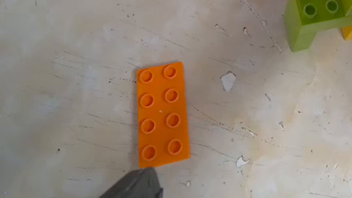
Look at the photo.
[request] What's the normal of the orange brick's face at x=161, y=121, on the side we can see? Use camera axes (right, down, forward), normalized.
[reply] [-0.18, -0.21, -0.96]
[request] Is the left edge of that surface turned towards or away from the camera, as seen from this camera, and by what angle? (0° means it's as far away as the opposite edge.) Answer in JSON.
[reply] {"direction": "away", "degrees": 12}
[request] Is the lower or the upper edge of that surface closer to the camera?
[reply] Lower
